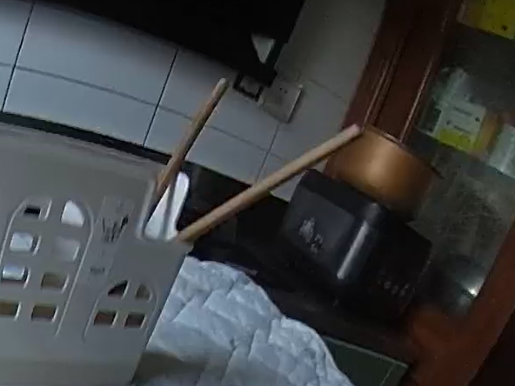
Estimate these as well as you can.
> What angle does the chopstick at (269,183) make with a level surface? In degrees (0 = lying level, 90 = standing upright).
59°
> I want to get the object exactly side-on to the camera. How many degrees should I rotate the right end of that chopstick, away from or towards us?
turn it away from us by 3°
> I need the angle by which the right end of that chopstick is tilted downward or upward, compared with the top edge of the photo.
upward by 32°
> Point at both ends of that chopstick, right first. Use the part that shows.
(361,128) and (178,242)
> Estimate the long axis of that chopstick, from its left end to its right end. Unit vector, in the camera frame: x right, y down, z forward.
x=0.82, y=-0.56, z=-0.09
